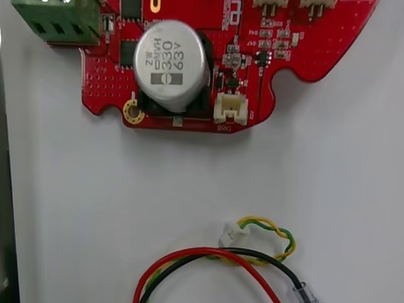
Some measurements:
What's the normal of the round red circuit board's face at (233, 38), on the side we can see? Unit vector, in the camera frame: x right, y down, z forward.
x=-0.12, y=-0.06, z=-0.99
